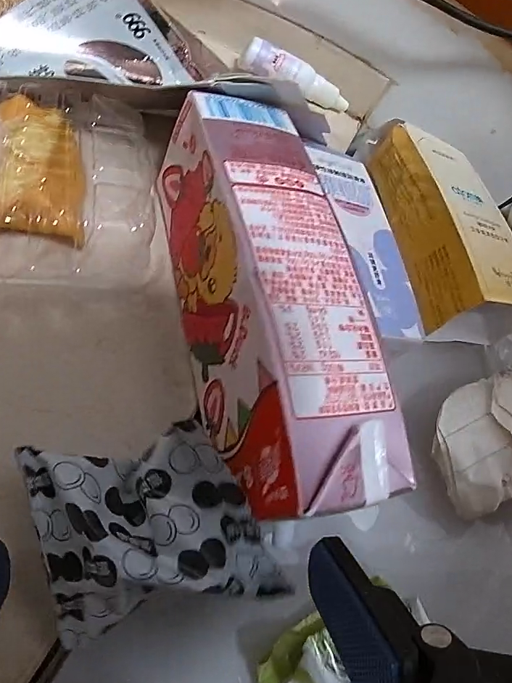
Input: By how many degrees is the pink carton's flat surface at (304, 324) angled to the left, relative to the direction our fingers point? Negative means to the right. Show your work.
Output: Normal (right, down, forward): x=0.40, y=-0.40, z=-0.83
Fingers: x=-0.23, y=-0.08, z=0.97
Result: -12
